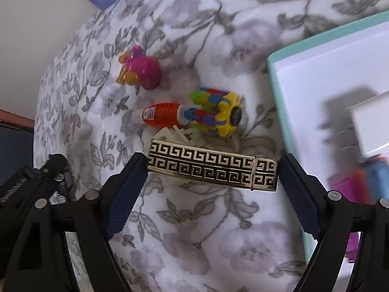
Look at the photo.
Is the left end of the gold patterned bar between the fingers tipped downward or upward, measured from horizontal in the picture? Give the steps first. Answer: Ends: left [148, 153]; right [277, 176]
Result: up
